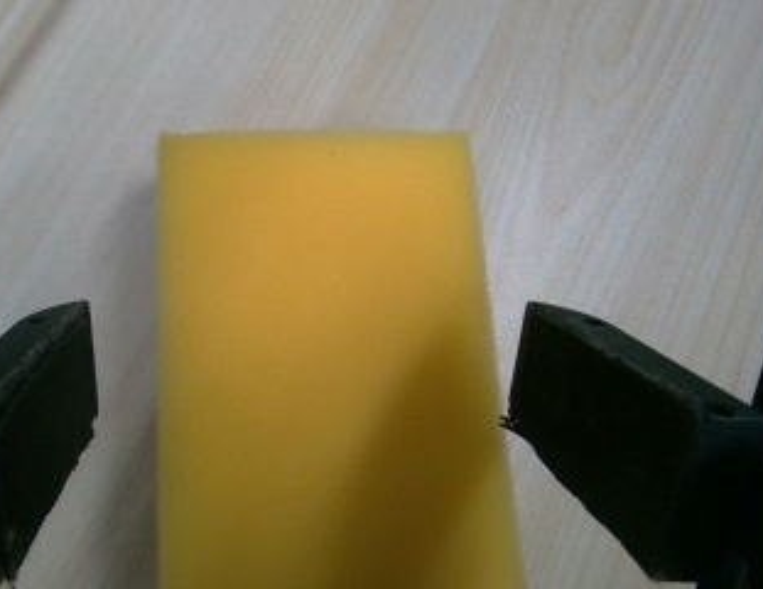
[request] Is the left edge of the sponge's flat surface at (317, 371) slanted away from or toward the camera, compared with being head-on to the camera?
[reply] toward the camera
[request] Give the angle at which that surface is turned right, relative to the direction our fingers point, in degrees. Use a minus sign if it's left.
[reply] 4
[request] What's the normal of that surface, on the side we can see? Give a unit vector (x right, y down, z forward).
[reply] x=0.28, y=-0.19, z=-0.94
